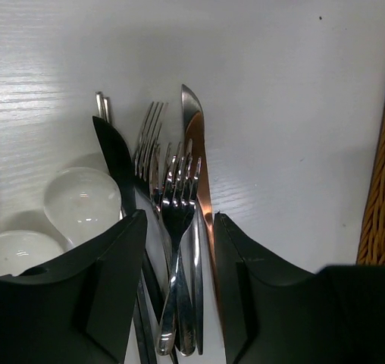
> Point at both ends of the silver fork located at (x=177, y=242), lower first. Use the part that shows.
(x=176, y=355) and (x=178, y=143)
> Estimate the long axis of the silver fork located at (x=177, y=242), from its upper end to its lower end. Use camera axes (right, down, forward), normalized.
x=-0.03, y=0.93, z=0.36
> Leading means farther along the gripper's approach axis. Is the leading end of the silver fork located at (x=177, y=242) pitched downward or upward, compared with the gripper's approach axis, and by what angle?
61° upward
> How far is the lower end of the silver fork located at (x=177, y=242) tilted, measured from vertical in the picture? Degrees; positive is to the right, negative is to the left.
-1
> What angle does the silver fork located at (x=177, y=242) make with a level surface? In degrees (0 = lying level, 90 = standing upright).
4°
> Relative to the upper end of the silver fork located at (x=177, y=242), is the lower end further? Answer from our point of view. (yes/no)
yes
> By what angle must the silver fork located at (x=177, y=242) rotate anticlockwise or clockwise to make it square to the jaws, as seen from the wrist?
turn it 1° anticlockwise
